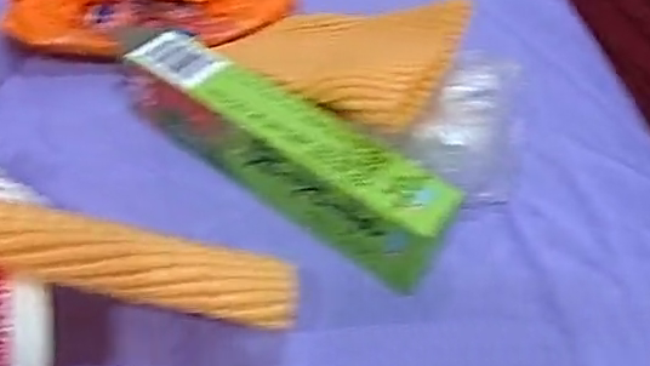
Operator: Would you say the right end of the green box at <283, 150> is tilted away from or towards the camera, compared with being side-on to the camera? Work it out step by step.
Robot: Ends: right <438, 251>; left <127, 51>
Axis, left to right (right, down, forward): x=0.81, y=0.53, z=-0.27
Result: Towards.
